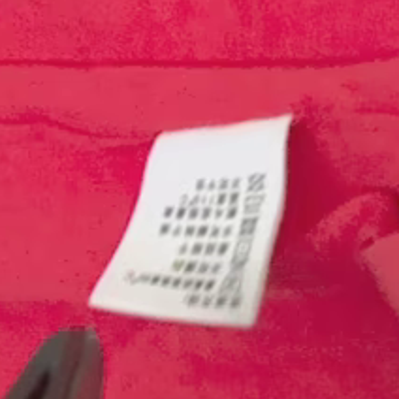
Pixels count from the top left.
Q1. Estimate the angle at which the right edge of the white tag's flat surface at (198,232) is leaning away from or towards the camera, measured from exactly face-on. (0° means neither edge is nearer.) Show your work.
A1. Normal (right, down, forward): x=-0.49, y=-0.30, z=-0.81
Result: 31° towards

